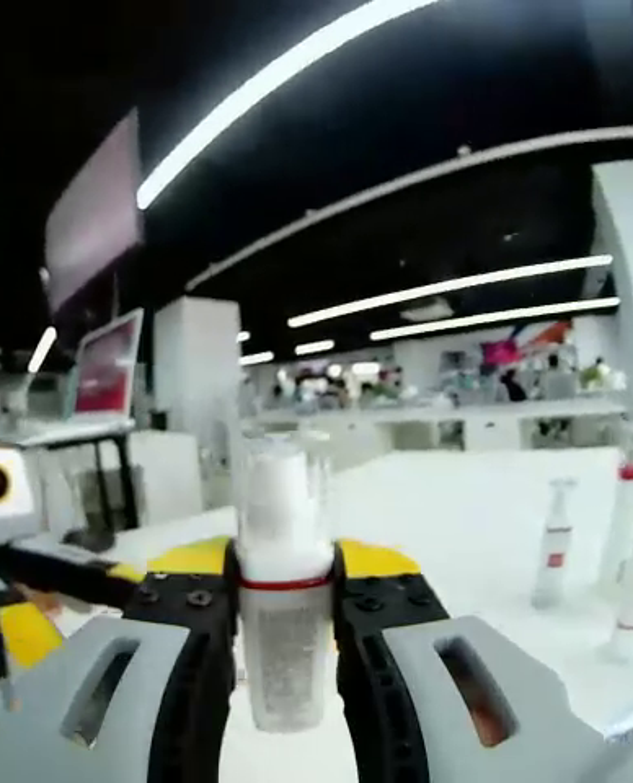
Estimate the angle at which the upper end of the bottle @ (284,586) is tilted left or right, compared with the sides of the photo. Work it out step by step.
Ends: upper (278,435); lower (291,731)
Result: Left by 2°
